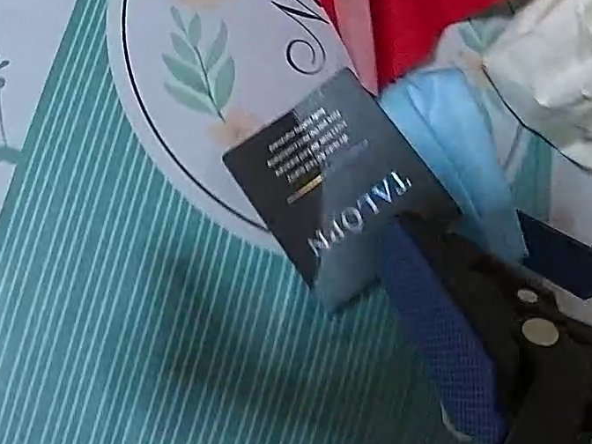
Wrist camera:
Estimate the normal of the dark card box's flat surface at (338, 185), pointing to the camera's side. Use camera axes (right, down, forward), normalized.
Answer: (-0.02, -0.04, -1.00)
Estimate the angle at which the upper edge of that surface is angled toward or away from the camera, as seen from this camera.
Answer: Away from the camera by 6°.
